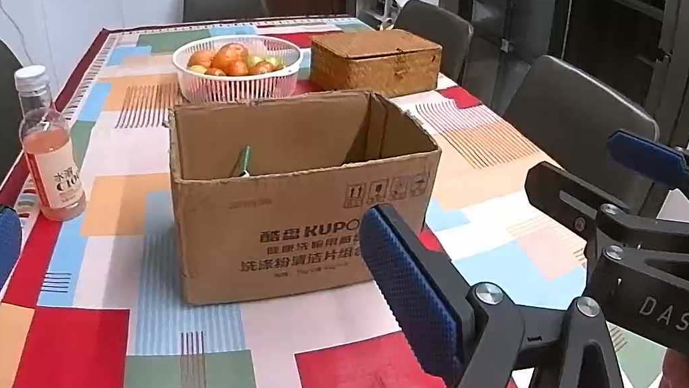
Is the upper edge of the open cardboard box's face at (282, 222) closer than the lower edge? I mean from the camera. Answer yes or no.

Yes.

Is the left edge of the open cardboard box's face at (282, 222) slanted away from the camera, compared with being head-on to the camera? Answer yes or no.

No.

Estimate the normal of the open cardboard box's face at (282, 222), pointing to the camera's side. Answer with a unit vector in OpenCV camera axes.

x=0.34, y=0.59, z=-0.73

